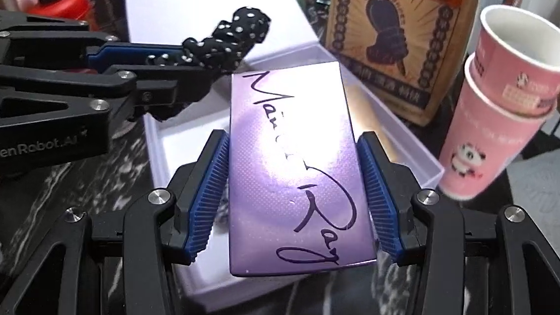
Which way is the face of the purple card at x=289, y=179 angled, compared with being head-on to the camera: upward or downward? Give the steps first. Normal (right, down, forward): [-0.11, -0.38, -0.92]
Result: up
